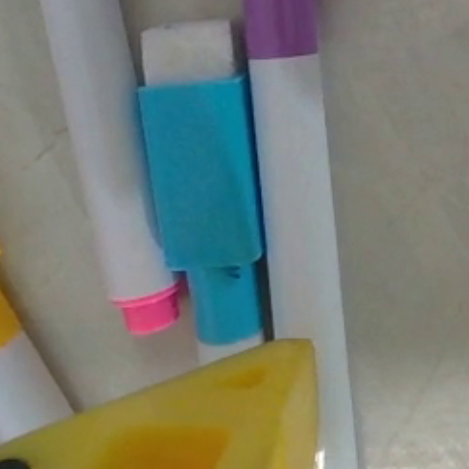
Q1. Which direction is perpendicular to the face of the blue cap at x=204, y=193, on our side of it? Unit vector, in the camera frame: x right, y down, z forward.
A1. [-0.24, 0.30, -0.92]

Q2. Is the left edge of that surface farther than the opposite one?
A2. yes

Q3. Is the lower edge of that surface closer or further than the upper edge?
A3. further

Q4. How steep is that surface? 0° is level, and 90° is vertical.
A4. 1°

